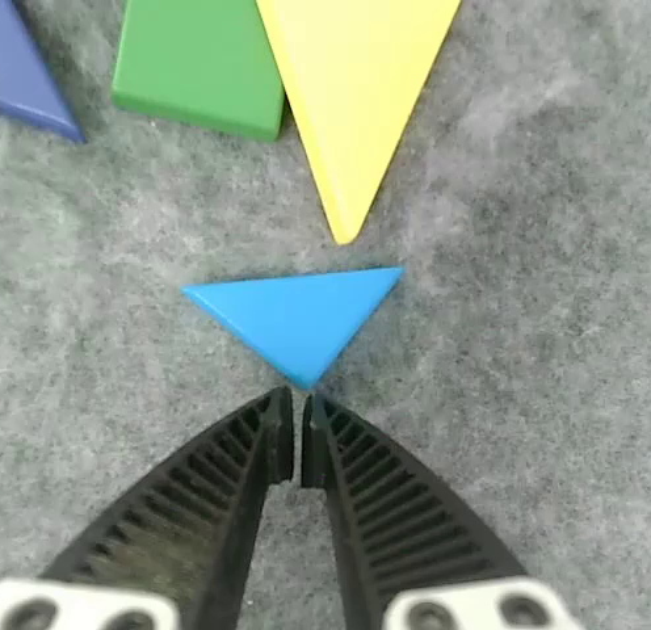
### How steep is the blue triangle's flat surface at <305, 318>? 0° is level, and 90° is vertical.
1°

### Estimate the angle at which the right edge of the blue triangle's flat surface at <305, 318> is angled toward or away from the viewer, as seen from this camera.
away by 8°

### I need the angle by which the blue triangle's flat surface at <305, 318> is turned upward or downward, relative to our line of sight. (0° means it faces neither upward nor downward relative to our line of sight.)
up by 1°

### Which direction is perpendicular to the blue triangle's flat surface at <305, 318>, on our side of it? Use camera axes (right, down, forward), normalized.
x=0.17, y=-0.02, z=-0.99

